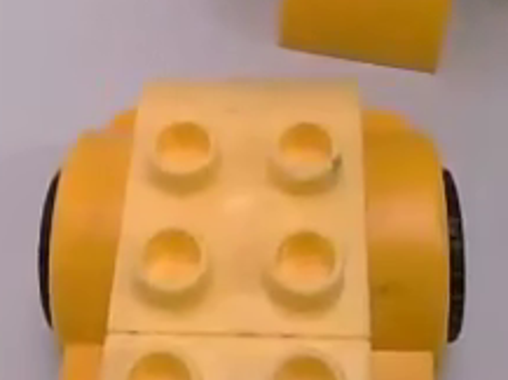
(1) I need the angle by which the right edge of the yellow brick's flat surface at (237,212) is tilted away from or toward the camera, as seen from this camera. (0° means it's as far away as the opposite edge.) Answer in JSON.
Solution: {"direction": "toward", "degrees": 2}
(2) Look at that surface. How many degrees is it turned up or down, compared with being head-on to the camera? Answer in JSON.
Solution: {"direction": "up", "degrees": 29}
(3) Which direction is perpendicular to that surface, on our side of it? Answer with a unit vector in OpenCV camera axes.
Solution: x=-0.02, y=-0.50, z=-0.86
